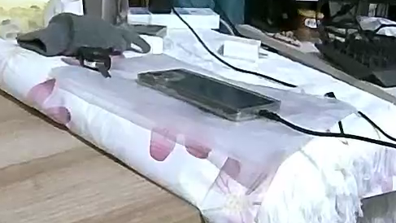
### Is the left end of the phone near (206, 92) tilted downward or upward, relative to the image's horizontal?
Upward

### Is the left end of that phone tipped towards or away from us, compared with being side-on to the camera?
Away from us

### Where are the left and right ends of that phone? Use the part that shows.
(138, 72) and (274, 114)

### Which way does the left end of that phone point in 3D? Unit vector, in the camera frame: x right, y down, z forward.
[-0.77, -0.26, 0.58]

